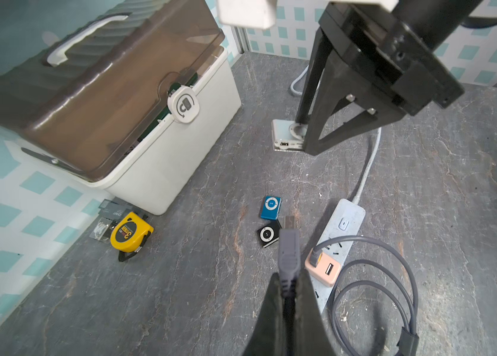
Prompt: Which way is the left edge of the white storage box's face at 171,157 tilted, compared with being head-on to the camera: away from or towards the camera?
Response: towards

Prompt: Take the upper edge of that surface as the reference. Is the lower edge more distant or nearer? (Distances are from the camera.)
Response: more distant

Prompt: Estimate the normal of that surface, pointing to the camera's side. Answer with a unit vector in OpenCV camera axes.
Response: [0.85, 0.35, -0.39]

